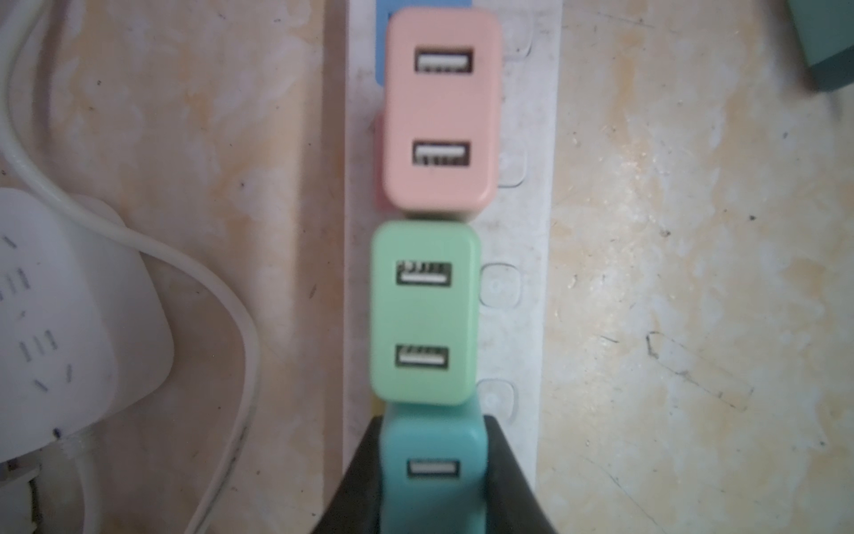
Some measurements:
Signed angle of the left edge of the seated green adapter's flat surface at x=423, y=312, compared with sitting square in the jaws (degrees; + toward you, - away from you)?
-2
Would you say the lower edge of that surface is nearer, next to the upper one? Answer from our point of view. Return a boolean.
False
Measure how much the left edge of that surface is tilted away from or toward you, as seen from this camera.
3 degrees away.
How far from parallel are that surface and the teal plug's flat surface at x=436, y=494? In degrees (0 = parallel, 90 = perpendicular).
3 degrees.
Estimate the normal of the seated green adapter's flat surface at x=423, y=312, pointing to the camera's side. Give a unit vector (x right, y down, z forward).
x=-0.05, y=0.10, z=-0.99
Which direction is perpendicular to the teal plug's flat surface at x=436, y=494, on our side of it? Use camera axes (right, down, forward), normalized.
x=-0.02, y=0.15, z=-0.99
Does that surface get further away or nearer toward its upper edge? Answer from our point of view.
Nearer.
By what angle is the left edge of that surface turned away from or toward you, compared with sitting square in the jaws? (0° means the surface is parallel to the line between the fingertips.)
1 degree away.
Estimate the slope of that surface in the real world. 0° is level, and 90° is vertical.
4 degrees.
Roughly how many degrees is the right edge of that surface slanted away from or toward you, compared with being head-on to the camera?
0 degrees.
